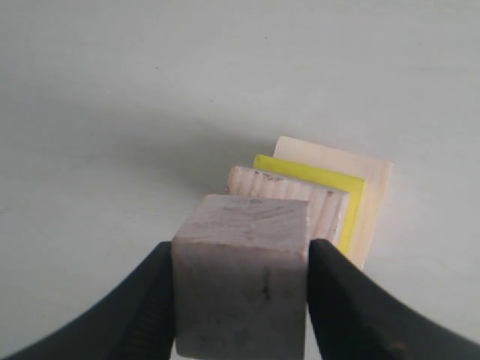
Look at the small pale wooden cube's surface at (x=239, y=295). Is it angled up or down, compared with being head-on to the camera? down
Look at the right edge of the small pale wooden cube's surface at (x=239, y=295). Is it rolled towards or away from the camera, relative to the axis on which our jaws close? towards
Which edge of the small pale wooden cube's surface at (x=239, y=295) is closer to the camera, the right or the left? the right edge
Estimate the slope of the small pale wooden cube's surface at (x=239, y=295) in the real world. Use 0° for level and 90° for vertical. 17°
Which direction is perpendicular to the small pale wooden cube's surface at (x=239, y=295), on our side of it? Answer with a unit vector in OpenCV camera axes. (-0.19, 0.24, -0.95)
